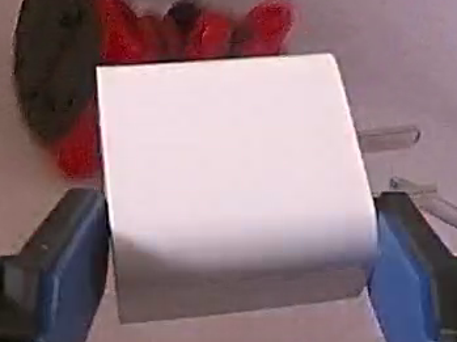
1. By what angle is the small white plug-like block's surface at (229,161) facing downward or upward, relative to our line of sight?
Upward by 32°.
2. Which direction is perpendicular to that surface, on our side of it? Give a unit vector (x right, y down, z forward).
[0.04, -0.52, -0.85]
